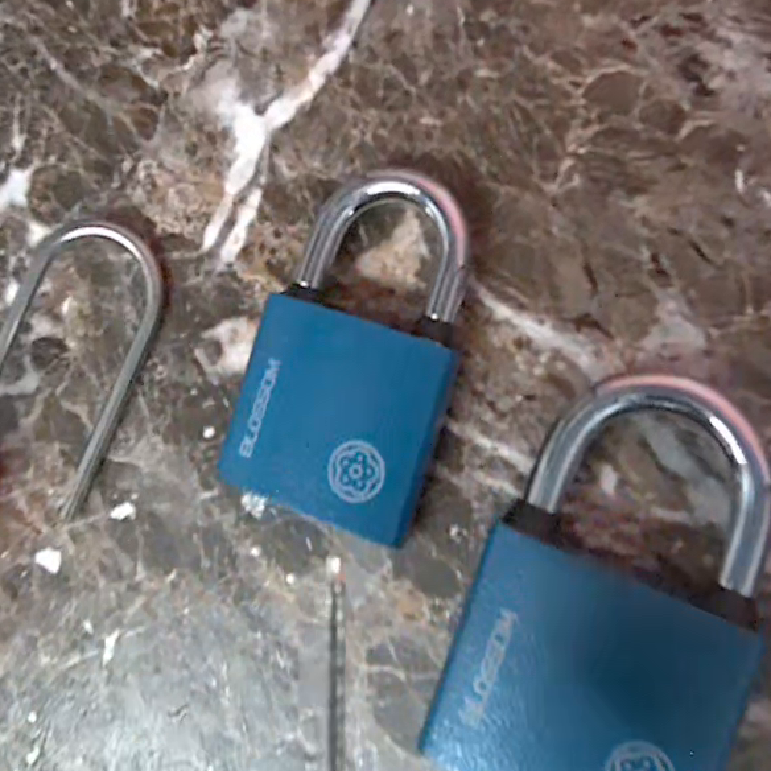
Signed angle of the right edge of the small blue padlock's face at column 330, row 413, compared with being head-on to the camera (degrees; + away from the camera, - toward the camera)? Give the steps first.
Normal (right, down, forward): (-0.22, -0.08, -0.97)
Result: -16
